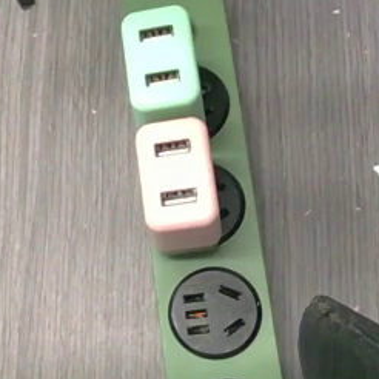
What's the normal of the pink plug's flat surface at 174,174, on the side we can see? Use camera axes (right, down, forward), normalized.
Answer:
(-0.04, -0.27, -0.96)
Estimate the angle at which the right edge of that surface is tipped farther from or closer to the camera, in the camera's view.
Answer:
closer by 4°
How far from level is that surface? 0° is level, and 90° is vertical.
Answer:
1°
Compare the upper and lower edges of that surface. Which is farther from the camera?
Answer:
upper
